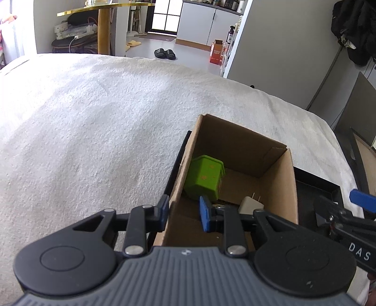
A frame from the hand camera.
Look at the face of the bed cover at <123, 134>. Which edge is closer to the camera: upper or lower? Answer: lower
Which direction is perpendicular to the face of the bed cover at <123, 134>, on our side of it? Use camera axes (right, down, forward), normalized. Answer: (0.19, -0.66, -0.73)
